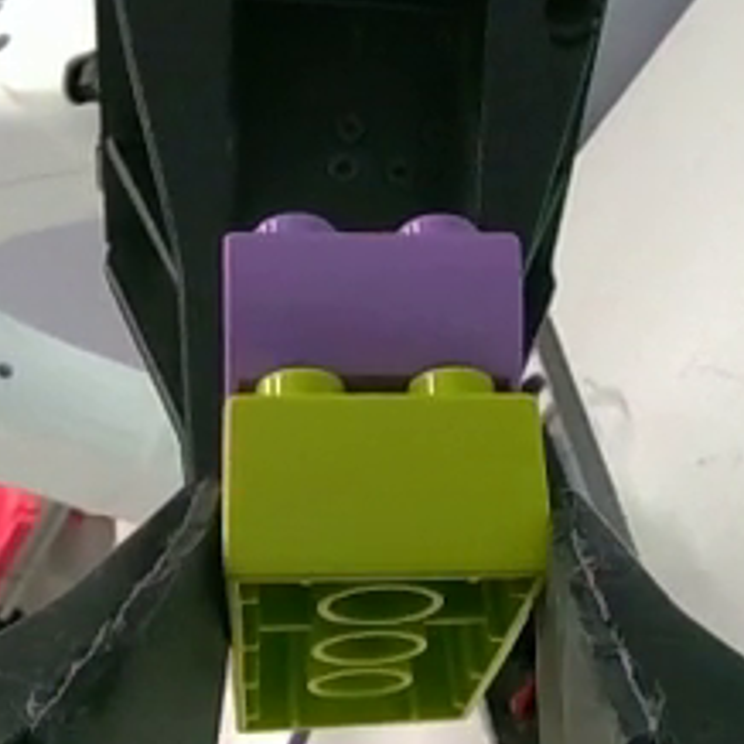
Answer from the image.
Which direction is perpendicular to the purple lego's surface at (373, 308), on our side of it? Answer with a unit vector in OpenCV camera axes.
[0.06, -0.11, -0.99]
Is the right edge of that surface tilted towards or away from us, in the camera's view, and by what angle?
Away by 4 deg
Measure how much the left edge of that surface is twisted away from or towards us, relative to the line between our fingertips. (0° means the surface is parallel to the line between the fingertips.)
Towards by 7 deg
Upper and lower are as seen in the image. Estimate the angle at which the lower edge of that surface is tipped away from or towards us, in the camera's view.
Towards by 9 deg
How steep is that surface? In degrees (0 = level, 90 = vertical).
68 deg
